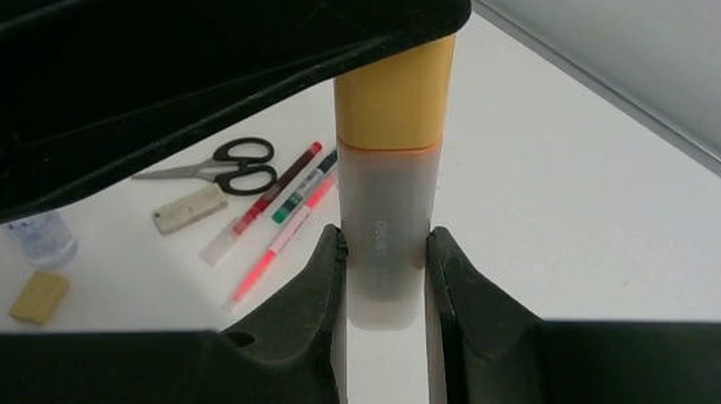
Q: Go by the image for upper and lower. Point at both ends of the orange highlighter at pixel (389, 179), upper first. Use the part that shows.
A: (397, 31) and (380, 330)
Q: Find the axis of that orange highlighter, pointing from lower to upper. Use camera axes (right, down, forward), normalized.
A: (0.01, -0.72, -0.69)
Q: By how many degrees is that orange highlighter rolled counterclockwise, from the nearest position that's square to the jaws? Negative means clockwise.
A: -3
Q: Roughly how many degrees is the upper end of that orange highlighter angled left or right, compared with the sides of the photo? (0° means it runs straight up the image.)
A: right by 3 deg
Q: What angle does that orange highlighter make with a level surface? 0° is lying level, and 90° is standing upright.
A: 75 deg
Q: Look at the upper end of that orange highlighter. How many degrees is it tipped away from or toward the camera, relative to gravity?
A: away by 12 deg
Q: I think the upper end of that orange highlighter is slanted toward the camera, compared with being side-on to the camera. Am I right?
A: yes
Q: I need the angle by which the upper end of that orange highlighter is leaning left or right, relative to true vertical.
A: left by 9 deg
